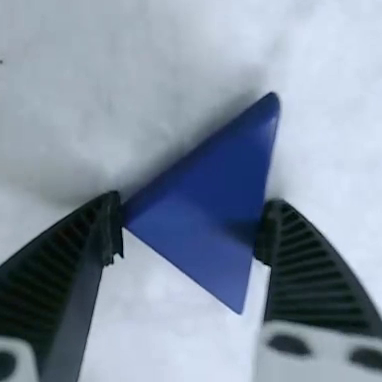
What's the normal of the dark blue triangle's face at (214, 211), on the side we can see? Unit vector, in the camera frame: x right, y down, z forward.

x=0.06, y=0.62, z=-0.78

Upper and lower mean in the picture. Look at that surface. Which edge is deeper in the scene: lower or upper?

the lower edge

